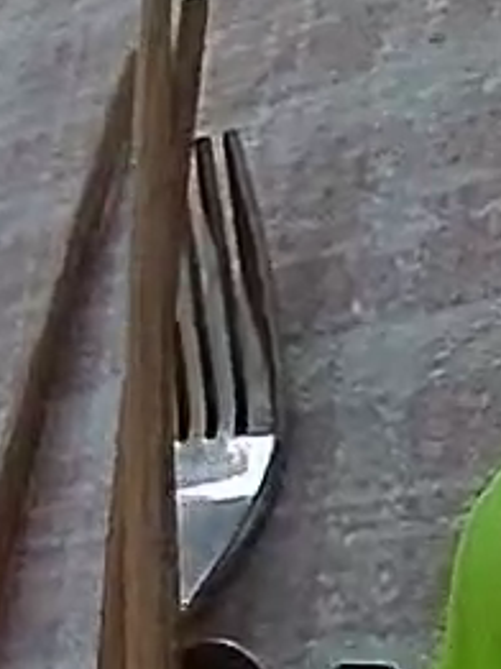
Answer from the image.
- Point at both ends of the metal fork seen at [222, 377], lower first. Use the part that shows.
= [225, 621] and [227, 133]
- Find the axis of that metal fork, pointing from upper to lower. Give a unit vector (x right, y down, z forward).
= x=-0.01, y=0.98, z=-0.22
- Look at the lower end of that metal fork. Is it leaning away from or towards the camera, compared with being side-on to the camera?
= Towards the camera
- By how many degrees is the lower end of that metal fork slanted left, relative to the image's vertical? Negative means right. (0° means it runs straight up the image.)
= 0
